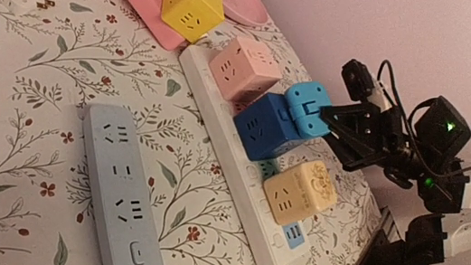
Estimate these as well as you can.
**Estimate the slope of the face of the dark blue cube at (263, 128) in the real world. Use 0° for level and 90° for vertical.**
88 deg.

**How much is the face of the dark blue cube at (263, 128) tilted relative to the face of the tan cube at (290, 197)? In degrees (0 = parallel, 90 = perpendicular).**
1 deg.

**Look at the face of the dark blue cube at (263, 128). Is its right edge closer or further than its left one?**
Closer.

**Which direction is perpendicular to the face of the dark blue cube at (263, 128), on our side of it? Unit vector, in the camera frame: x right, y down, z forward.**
x=-0.62, y=0.05, z=-0.78

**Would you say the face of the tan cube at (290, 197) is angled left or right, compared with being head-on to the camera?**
Left.

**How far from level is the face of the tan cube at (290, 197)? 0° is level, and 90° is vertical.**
89 deg.

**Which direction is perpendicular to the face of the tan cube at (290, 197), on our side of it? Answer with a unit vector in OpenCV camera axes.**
x=-0.63, y=0.07, z=-0.78

